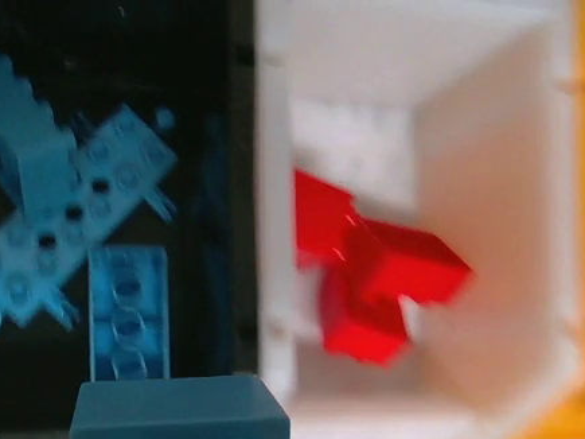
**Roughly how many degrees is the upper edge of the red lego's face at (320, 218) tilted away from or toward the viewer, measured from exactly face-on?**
away from the viewer by 13°

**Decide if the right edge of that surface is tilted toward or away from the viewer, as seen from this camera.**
away from the viewer

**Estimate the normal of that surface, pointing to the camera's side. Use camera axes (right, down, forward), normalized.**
(0.40, -0.20, -0.89)

